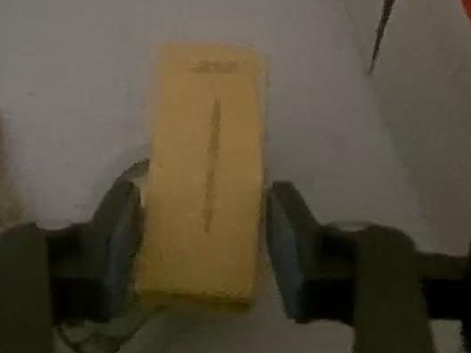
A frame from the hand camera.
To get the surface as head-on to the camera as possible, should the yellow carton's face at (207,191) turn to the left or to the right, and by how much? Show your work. Normal (right, down, forward): (0.00, -0.30, -0.95)
Result: turn it right by 2°
